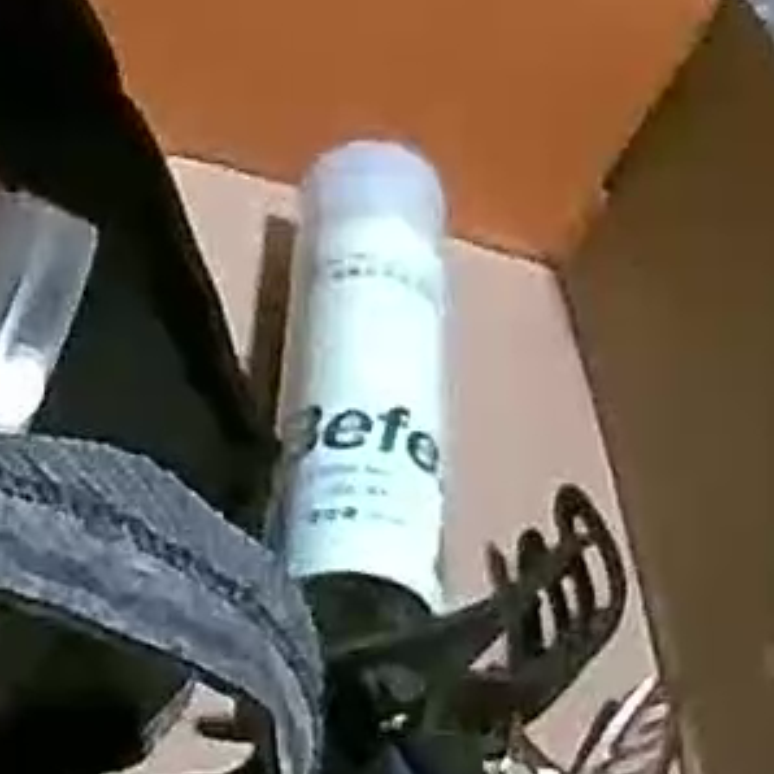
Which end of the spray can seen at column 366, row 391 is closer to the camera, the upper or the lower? lower
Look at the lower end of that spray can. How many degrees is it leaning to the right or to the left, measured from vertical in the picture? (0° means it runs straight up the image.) 1 degree left
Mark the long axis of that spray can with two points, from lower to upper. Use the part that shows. column 357, row 638 and column 367, row 144
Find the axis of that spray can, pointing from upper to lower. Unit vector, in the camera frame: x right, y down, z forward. [0.00, 0.71, -0.71]
